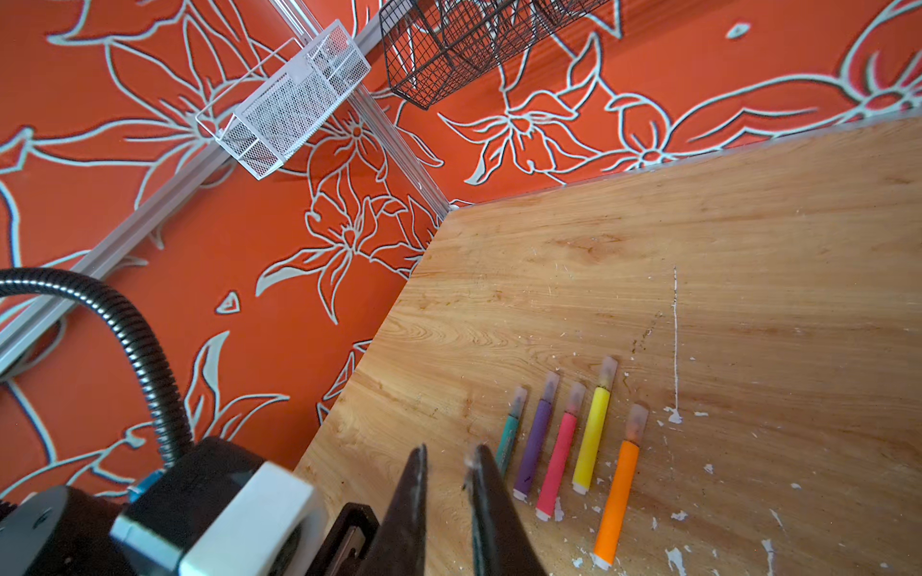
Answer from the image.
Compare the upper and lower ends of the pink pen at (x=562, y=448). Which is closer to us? Lower
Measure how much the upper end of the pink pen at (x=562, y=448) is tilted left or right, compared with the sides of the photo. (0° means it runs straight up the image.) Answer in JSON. {"direction": "right", "degrees": 16}
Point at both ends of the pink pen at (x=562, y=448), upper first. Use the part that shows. (x=580, y=384) and (x=541, y=519)
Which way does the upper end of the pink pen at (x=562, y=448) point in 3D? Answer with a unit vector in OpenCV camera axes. [0.43, -0.81, 0.40]
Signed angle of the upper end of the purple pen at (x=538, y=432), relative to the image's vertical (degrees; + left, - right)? -16
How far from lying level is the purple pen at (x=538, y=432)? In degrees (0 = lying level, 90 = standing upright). 1°
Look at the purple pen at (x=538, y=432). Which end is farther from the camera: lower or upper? Upper
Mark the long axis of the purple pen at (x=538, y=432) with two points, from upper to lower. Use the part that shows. (x=554, y=372) and (x=519, y=499)
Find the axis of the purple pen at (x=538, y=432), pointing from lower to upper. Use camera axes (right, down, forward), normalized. [0.40, -0.79, 0.46]
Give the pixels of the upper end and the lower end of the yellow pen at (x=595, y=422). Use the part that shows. (x=611, y=357) and (x=578, y=493)
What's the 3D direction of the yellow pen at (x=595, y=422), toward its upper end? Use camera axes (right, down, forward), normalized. [0.43, -0.80, 0.42]
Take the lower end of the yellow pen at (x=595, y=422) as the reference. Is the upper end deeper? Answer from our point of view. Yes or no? Yes
